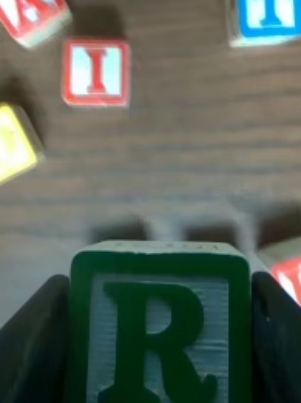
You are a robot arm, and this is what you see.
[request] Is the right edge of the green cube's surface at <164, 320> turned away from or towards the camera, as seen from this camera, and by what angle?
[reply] Towards by 2°.
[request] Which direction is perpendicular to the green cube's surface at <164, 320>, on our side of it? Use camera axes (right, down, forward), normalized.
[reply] [-0.06, -0.08, -0.99]
